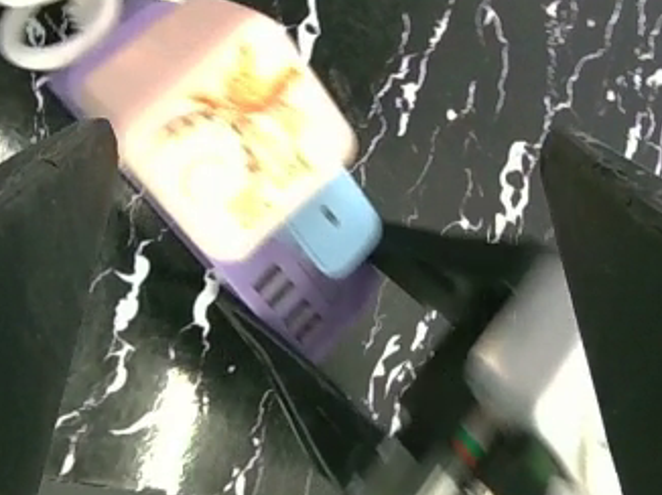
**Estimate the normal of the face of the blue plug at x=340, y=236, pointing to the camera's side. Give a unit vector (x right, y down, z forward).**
(0.45, 0.38, -0.81)

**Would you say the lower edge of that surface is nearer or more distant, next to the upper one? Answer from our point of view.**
More distant.

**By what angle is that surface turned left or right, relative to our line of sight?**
30 degrees right.

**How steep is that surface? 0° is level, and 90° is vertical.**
13 degrees.

